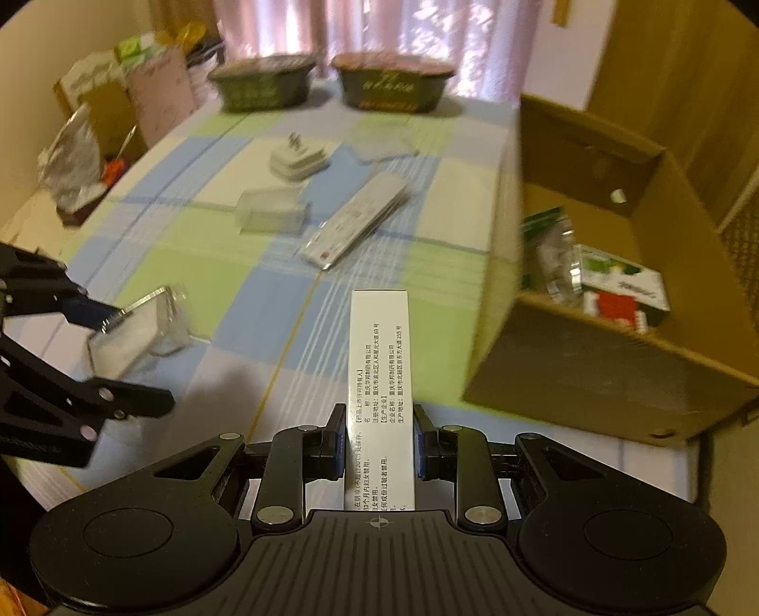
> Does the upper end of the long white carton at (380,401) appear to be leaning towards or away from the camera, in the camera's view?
Away from the camera.
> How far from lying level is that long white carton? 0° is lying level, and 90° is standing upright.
5 degrees.
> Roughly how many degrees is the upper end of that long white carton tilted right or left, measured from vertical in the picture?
0 degrees.
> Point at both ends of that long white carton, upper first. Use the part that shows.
(380,289) and (380,511)
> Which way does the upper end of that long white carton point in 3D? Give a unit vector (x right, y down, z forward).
x=0.00, y=-0.87, z=0.50
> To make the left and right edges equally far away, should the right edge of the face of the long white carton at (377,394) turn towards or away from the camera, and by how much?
Turn it away from the camera by 2 degrees.
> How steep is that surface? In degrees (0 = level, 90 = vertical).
6 degrees.
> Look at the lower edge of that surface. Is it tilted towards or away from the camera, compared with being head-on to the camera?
Towards the camera.
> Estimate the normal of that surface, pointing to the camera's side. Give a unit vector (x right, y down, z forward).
x=-0.03, y=-0.50, z=-0.87
